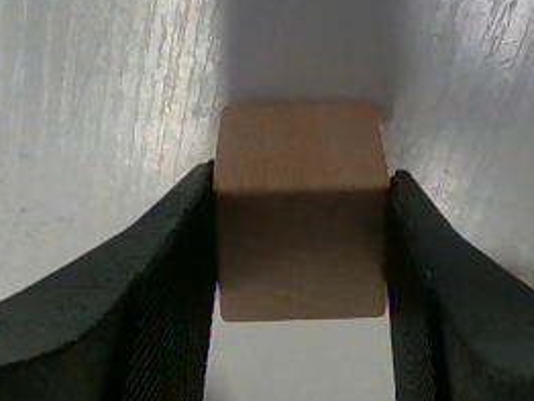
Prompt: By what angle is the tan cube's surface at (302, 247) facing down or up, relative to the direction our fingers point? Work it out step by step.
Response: Normal (right, down, forward): (0.01, 0.55, -0.84)
Fingers: (0.06, -0.85, 0.52)
Result: 25° up

